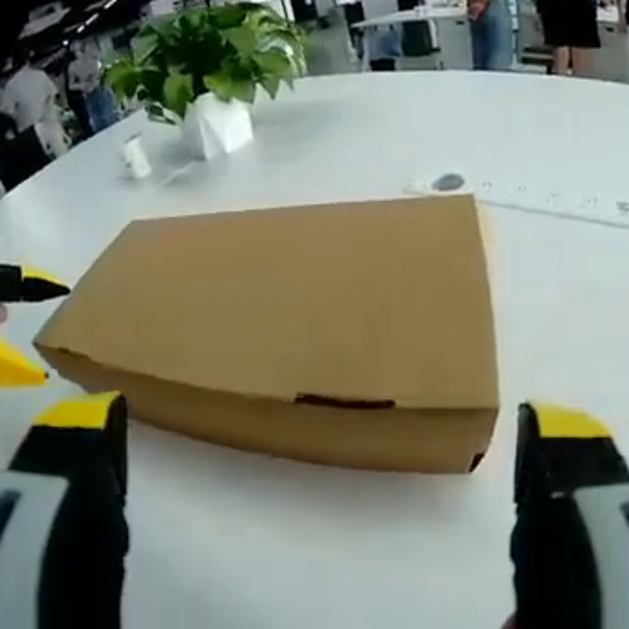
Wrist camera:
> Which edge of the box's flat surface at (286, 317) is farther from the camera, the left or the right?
the left edge
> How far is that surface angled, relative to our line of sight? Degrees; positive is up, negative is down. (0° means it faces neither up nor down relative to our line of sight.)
44
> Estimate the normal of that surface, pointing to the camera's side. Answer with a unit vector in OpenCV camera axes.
[-0.24, -0.66, -0.71]
